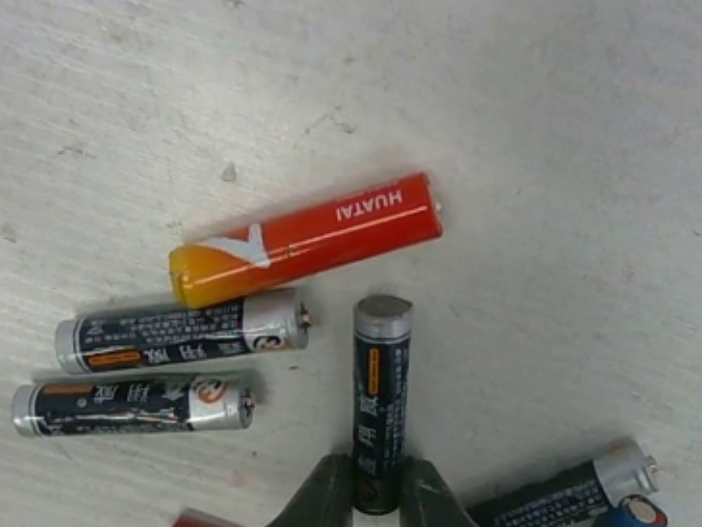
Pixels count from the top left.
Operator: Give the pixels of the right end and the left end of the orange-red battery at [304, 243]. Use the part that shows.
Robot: [438, 203] and [169, 283]
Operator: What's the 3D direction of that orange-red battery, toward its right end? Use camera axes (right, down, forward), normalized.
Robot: (0.94, -0.28, -0.18)
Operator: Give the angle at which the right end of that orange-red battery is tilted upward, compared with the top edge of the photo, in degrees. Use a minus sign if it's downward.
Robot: 17
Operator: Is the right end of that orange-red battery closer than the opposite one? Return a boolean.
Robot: true
